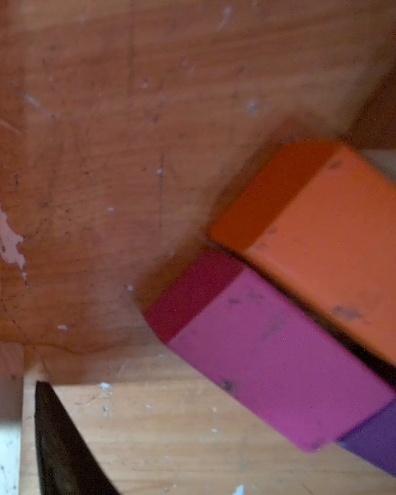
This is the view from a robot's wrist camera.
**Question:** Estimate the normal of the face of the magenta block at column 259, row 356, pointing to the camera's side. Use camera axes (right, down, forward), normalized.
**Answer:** (0.53, 0.30, -0.79)

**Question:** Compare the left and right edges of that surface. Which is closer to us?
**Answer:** left

